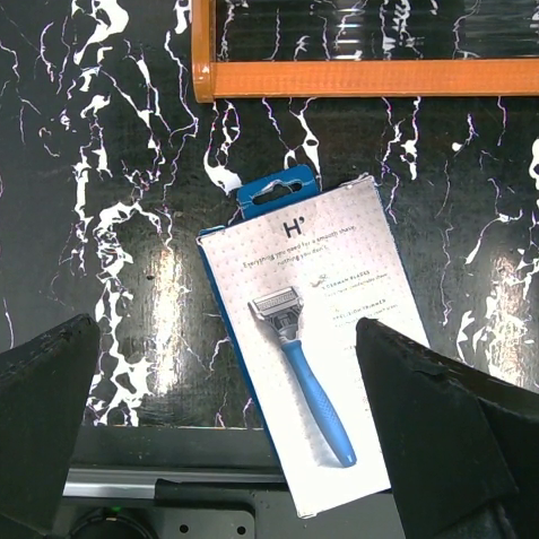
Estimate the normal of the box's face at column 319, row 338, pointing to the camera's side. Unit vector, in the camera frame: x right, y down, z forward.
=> [0.02, 0.03, -1.00]
